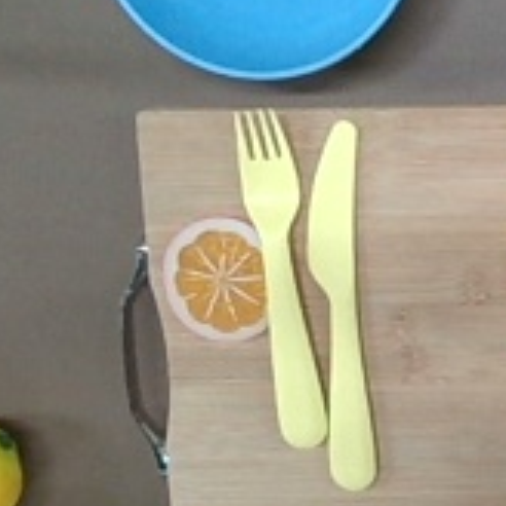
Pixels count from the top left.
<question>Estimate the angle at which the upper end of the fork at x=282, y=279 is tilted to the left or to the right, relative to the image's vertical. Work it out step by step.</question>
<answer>Ends: upper x=259, y=110; lower x=305, y=447
Result: left by 8°</answer>
